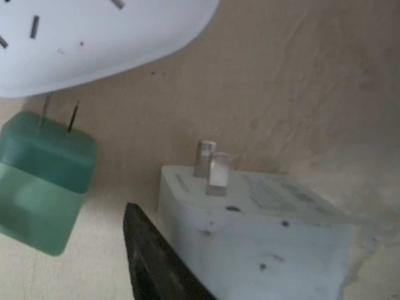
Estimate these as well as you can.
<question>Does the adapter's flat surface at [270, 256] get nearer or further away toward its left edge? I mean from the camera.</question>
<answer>Nearer.</answer>
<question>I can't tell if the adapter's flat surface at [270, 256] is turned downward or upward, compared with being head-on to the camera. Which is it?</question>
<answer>Downward.</answer>
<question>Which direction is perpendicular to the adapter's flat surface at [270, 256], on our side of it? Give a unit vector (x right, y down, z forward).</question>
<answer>(0.35, 0.33, -0.88)</answer>
